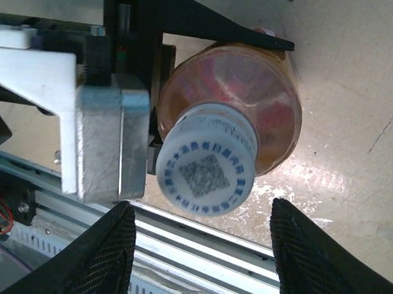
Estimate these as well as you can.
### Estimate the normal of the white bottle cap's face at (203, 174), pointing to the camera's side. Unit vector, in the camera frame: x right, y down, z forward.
x=-0.09, y=0.42, z=-0.90

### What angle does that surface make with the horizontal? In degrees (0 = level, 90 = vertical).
17 degrees

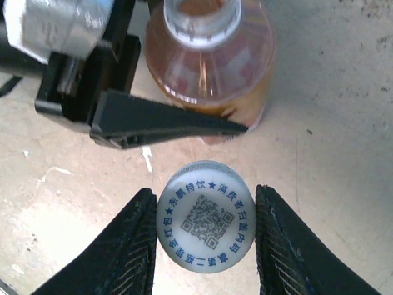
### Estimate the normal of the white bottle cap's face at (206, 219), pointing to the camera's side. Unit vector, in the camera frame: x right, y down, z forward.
x=0.01, y=0.13, z=-0.99

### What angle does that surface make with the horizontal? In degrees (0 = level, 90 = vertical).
15 degrees

